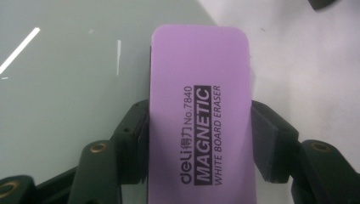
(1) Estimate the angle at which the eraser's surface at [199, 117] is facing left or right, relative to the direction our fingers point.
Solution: right by 5 degrees
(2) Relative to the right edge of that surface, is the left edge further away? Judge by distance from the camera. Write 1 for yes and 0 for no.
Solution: 0
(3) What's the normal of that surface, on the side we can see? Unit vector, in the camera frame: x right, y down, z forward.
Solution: (0.08, -0.16, -0.98)
